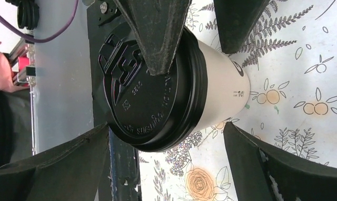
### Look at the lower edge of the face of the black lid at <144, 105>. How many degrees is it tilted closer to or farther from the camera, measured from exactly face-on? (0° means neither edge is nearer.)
farther from the camera by 2 deg

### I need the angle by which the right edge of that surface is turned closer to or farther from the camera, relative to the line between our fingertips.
closer to the camera by 43 deg

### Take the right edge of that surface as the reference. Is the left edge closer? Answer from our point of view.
nope

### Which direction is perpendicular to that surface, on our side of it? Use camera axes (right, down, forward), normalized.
(-0.68, 0.00, -0.73)

